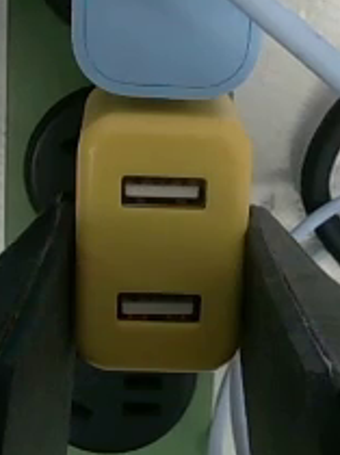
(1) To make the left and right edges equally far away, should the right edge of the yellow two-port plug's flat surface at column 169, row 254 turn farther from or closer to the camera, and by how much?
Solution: Turn it closer to the camera by 2°.
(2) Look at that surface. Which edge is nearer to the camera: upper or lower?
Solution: Upper.
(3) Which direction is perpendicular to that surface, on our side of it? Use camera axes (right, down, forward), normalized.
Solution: x=0.04, y=0.33, z=-0.94
